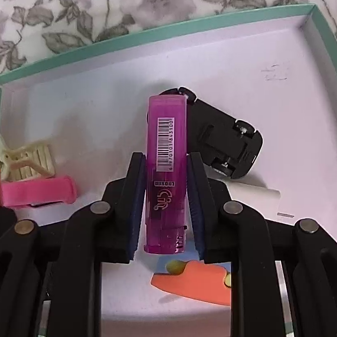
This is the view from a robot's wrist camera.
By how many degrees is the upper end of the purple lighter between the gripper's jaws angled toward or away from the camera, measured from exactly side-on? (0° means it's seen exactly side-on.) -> 4 deg toward
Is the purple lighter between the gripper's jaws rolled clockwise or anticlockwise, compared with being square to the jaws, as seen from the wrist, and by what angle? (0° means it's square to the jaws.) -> 1 deg clockwise
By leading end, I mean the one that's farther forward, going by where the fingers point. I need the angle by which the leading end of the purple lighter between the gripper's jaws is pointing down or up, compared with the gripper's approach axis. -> 60 deg up
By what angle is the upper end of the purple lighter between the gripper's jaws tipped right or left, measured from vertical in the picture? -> 1 deg right
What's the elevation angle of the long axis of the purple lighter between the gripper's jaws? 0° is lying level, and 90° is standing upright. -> 5 deg
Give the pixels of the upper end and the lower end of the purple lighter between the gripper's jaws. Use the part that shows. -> column 167, row 94 and column 165, row 254
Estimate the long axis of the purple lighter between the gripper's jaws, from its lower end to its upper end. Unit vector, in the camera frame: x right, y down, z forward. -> x=0.01, y=-1.00, z=-0.04
